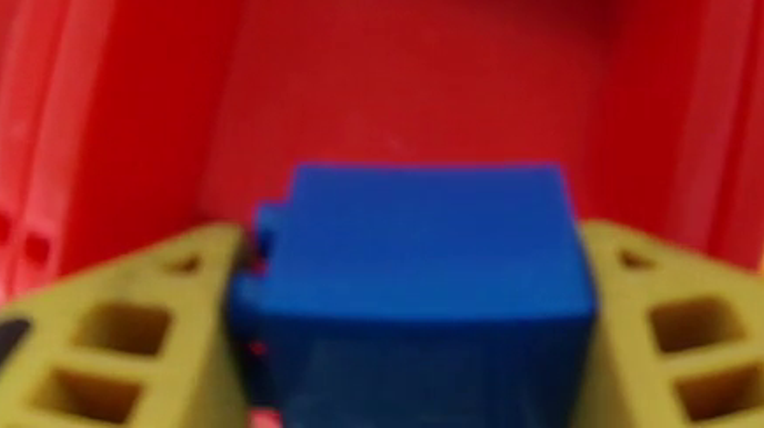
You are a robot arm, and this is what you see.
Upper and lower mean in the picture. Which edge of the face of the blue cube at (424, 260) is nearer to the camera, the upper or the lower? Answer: lower
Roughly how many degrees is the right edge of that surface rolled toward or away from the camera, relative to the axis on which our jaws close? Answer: 1° away
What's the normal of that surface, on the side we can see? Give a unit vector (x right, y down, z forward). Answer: [-0.02, -0.79, -0.62]
